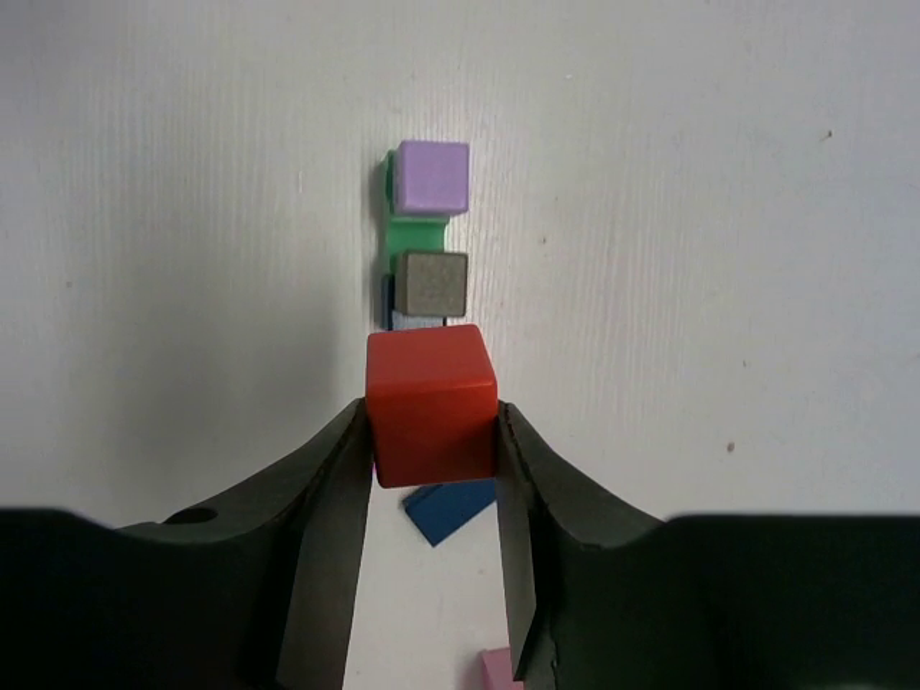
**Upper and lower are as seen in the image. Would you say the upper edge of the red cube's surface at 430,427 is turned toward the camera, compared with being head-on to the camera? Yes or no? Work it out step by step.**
Normal (right, down, forward): x=0.11, y=0.44, z=-0.89
Result: Yes.

